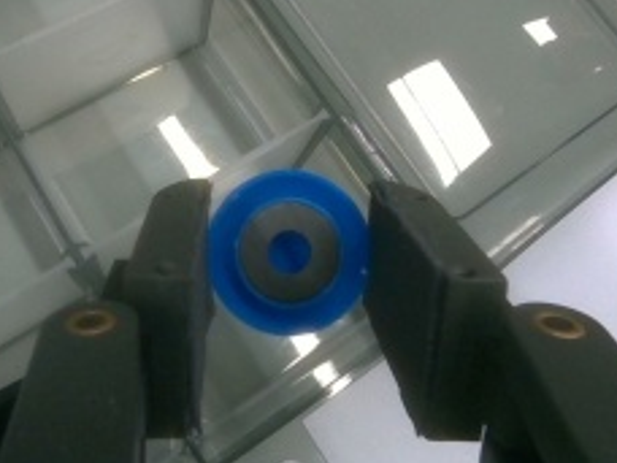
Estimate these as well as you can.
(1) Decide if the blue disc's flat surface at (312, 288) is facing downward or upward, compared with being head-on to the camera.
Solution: downward
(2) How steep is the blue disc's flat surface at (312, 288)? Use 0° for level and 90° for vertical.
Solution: 21 degrees
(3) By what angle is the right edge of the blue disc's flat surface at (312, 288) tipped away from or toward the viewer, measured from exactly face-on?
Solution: away from the viewer by 7 degrees
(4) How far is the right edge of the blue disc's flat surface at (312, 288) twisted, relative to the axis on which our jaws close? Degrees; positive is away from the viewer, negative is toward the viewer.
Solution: -1
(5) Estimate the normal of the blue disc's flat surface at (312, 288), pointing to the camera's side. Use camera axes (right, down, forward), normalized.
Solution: [0.11, 0.13, -0.98]
